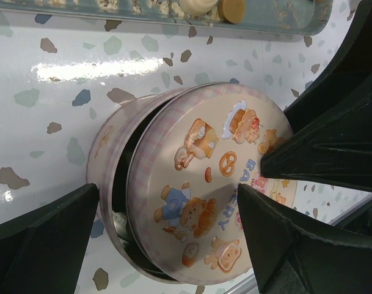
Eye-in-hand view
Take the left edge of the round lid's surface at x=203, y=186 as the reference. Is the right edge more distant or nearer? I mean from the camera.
More distant.
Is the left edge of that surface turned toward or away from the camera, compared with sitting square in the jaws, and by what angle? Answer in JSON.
{"direction": "toward", "degrees": 29}
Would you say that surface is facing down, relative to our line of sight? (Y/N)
Y
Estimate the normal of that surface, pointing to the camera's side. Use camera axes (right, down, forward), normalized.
x=0.52, y=0.09, z=-0.85
